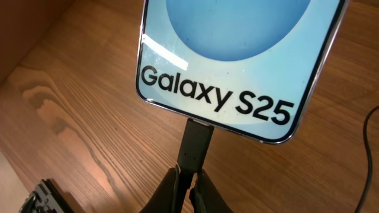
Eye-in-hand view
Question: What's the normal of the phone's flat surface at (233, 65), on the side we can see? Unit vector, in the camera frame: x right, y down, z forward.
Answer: (-0.33, 0.21, -0.92)

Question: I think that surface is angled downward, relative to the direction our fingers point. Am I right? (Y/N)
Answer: N

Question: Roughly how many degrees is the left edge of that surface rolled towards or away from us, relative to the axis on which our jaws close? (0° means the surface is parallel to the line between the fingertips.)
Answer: away from us by 20°

